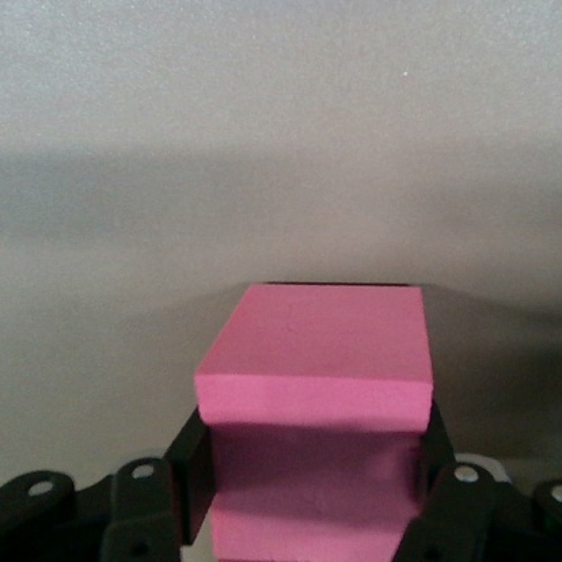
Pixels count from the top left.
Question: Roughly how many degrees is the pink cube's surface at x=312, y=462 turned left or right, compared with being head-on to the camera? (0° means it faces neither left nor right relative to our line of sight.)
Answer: Left by 9 degrees.

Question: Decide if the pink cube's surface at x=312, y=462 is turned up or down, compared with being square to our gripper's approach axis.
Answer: Down.

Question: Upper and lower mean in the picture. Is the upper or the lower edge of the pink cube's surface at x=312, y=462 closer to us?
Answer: Upper.

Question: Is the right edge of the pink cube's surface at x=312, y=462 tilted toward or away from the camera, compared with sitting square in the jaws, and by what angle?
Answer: Toward by 3 degrees.

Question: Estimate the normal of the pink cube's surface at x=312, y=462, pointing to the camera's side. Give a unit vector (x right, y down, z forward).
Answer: (-0.18, 0.37, -0.91)

